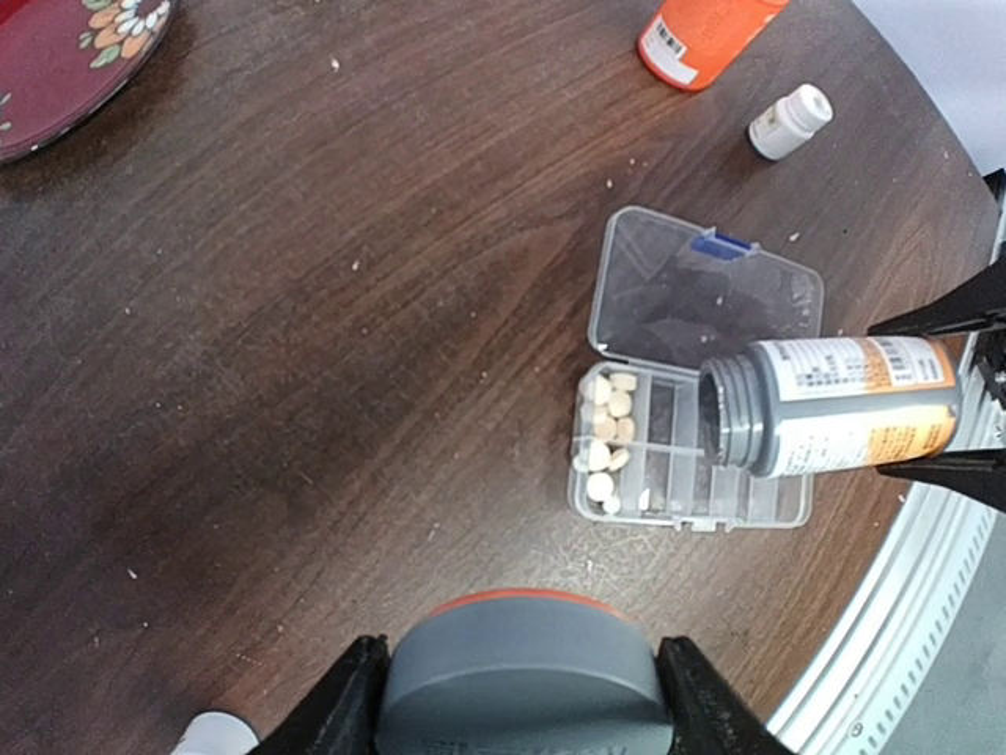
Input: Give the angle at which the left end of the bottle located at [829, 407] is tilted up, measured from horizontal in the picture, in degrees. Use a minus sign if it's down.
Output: -5
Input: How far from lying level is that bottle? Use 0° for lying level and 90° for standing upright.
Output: 25 degrees
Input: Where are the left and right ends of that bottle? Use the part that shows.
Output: [699, 418] and [959, 394]
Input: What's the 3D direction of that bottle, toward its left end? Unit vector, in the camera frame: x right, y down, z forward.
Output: [-0.98, 0.08, 0.19]
